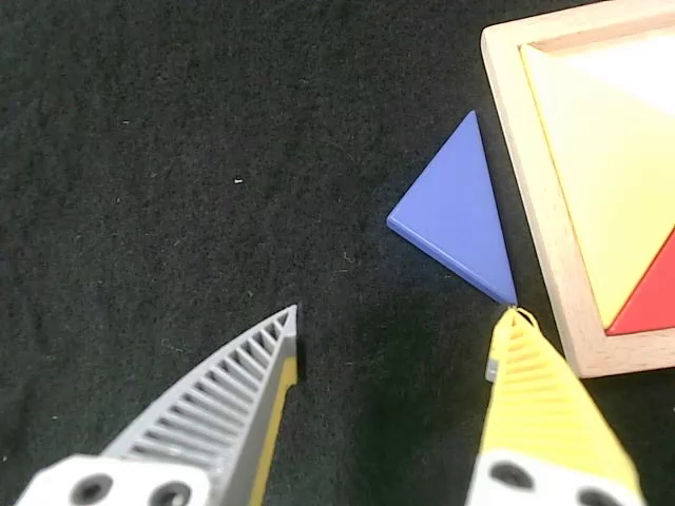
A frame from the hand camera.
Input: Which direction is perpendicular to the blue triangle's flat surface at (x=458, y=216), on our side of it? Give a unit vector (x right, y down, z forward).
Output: (-0.12, -0.28, -0.95)
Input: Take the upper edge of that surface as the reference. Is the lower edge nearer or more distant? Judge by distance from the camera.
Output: Nearer
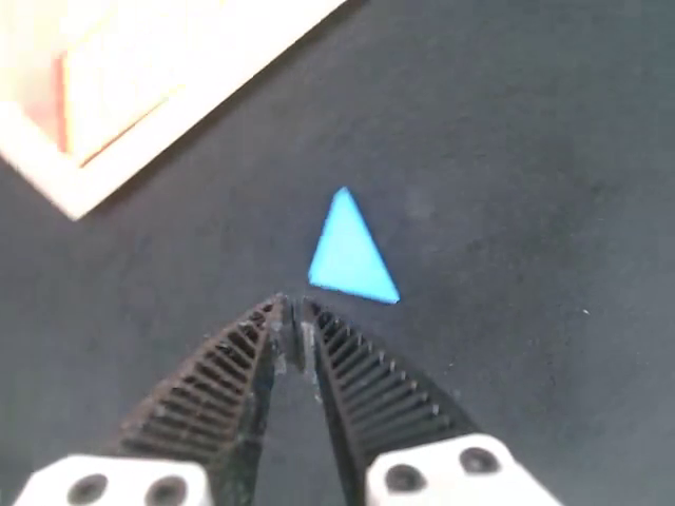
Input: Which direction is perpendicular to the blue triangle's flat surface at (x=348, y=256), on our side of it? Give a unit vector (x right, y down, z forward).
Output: (0.15, 0.36, -0.92)
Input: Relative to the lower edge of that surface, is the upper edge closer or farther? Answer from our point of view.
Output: Closer
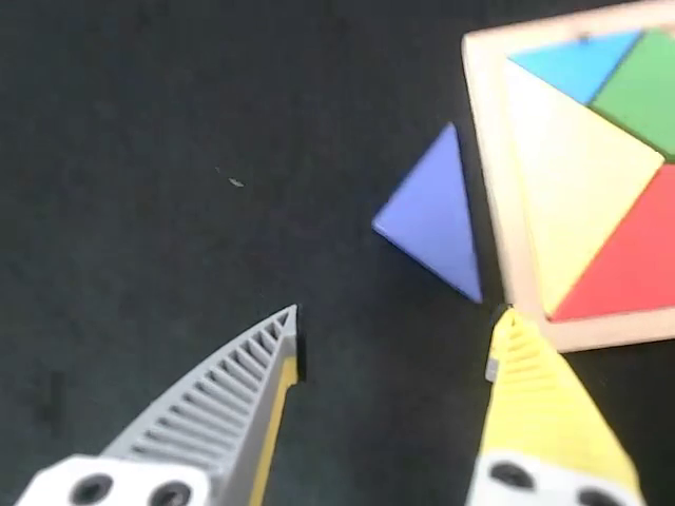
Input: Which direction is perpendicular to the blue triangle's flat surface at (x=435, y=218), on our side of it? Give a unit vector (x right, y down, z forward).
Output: (-0.07, -0.12, -0.99)
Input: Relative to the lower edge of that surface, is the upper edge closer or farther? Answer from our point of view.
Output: Farther
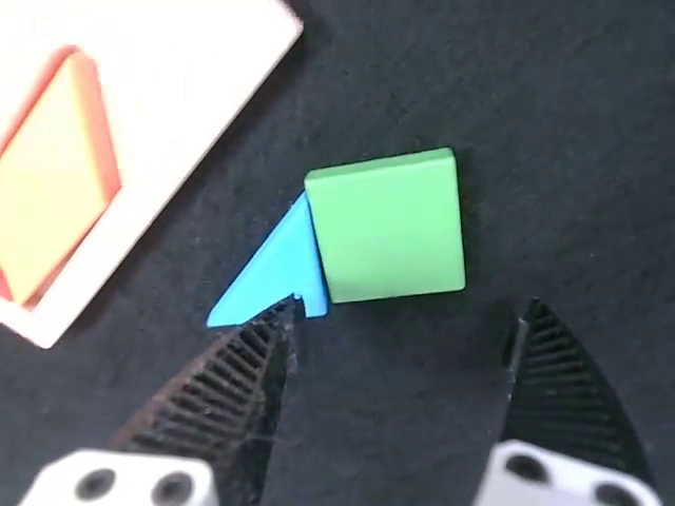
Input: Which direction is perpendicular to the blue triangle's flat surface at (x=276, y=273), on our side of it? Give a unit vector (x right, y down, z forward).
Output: (-0.13, 0.46, -0.88)
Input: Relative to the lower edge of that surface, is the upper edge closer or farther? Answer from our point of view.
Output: Closer
